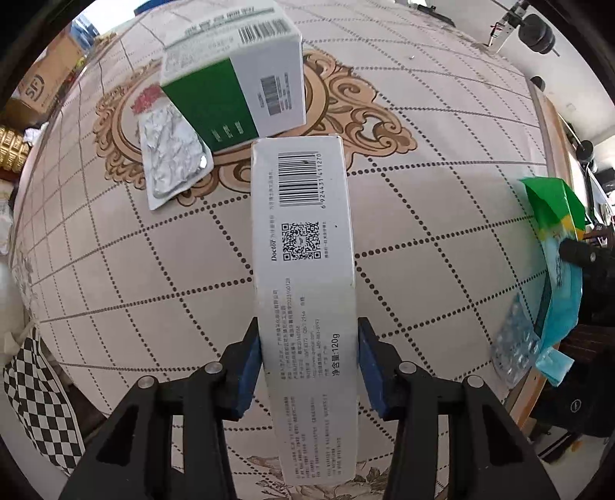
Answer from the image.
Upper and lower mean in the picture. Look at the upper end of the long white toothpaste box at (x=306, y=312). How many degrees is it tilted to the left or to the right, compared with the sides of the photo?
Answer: 3 degrees left
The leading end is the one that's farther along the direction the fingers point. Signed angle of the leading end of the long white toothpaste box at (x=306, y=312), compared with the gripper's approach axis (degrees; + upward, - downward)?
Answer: 72
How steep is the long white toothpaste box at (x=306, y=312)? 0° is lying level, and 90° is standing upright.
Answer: 1 degree
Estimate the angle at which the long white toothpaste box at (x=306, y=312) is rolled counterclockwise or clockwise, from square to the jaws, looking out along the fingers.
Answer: 4 degrees CCW
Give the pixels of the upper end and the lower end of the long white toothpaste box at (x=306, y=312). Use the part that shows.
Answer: (x=297, y=135) and (x=318, y=484)
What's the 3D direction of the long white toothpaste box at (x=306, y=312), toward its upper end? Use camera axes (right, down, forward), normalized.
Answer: x=-0.06, y=-0.99, z=0.10
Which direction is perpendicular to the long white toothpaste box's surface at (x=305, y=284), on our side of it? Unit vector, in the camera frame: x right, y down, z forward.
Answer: x=0.03, y=-0.11, z=-0.99
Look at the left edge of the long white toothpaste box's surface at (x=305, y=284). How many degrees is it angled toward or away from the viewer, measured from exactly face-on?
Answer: 1 degree toward
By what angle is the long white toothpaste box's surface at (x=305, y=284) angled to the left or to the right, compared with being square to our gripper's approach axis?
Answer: 1 degree right
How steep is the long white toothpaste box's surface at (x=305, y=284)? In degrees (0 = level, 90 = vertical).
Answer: 3 degrees
